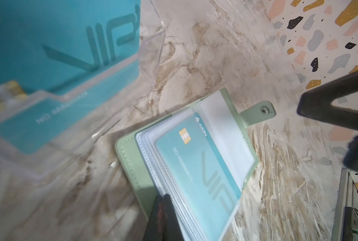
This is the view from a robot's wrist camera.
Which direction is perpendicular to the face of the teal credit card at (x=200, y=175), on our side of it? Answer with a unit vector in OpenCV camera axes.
(0.62, -0.31, -0.72)
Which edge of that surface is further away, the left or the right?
Right.
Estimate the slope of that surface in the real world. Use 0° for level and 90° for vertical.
2°.
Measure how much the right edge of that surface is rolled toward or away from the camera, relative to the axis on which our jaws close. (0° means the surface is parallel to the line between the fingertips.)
Away by 31°.
